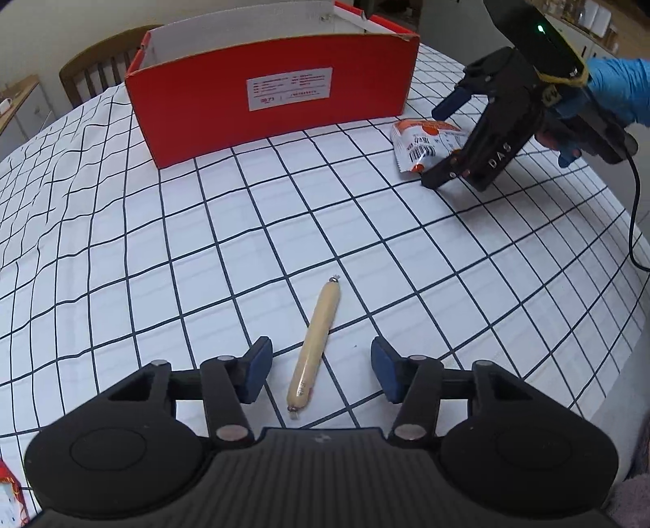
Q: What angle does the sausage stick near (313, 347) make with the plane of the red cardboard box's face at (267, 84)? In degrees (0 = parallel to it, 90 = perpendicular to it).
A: 52 deg
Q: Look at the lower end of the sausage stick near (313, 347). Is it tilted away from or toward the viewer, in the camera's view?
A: toward the viewer
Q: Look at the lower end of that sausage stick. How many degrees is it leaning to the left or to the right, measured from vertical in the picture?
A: to the left by 17 deg
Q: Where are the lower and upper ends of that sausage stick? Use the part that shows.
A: (291, 418) and (335, 275)
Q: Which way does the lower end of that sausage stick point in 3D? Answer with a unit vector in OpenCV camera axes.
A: x=-0.26, y=0.80, z=-0.55
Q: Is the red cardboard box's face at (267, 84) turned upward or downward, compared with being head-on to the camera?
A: downward
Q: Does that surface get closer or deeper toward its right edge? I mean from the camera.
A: deeper
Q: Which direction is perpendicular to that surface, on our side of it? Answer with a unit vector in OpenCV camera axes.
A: x=0.37, y=0.83, z=-0.41
